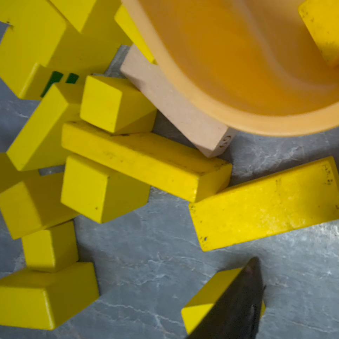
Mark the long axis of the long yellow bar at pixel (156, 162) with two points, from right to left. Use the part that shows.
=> (226, 187) and (62, 128)
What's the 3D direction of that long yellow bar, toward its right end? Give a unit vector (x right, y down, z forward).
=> [0.77, 0.32, -0.56]
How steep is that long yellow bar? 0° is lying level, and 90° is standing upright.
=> 4 degrees
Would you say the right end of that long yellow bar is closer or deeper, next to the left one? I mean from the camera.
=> Closer
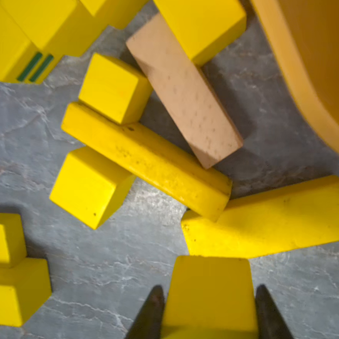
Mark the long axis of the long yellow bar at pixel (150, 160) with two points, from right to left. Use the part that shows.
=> (228, 201) and (64, 114)
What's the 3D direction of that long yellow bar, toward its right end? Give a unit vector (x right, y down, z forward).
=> [0.89, 0.45, -0.07]
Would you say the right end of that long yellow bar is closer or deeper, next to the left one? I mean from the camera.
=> Closer
